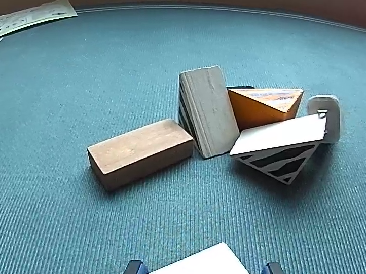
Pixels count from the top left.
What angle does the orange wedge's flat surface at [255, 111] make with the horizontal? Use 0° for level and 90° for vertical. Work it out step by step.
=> Normal (right, down, forward): [-0.56, 0.40, -0.73]
Up: [0.03, -0.77, -0.63]
Result: 82 degrees
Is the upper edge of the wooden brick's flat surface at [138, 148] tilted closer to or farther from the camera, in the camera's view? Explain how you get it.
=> Normal (right, down, forward): [0.04, -0.78, -0.63]
Result: farther
